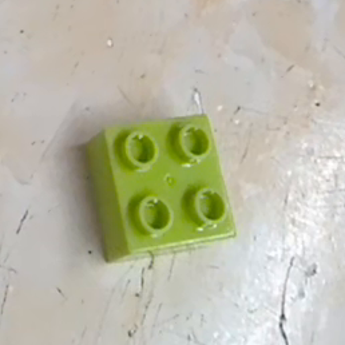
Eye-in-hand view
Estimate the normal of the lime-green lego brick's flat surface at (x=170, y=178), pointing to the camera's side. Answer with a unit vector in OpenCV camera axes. (0.33, -0.24, -0.91)
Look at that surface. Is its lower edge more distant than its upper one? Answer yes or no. No
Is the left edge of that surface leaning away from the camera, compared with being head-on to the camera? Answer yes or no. No
